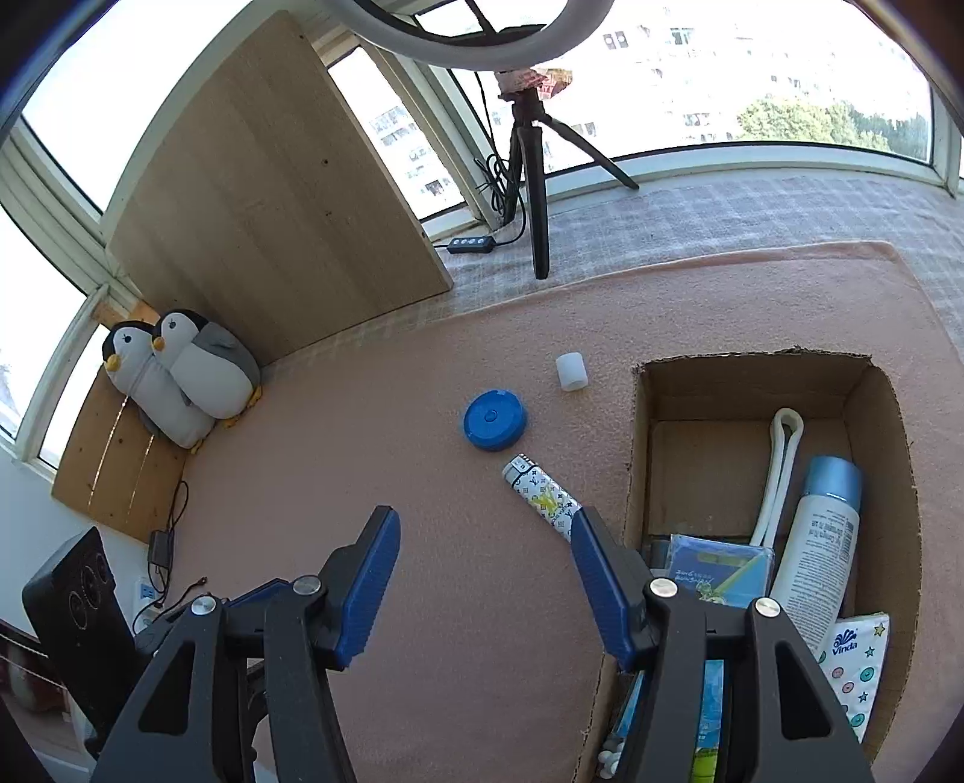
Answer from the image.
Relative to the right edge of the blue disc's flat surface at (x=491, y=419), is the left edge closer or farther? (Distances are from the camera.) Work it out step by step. Normal (right, down, forward): x=-0.43, y=-0.49, z=-0.76
Result: farther
